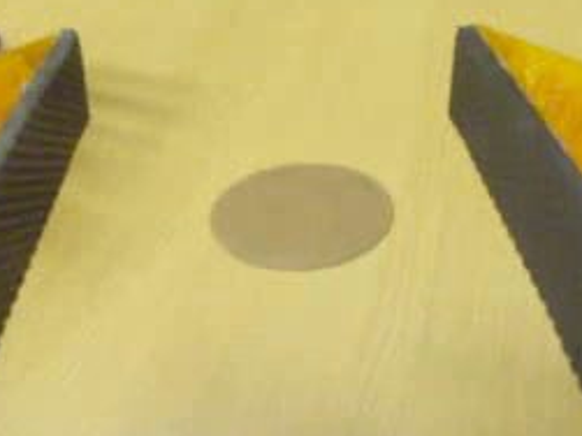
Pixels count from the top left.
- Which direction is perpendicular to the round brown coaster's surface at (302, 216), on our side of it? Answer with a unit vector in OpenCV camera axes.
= x=-0.11, y=-0.62, z=-0.78
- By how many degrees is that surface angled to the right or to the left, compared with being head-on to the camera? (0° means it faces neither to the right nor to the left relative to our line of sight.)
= 7 deg to the left.
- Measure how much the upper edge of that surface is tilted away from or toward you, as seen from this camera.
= 38 deg away from me.
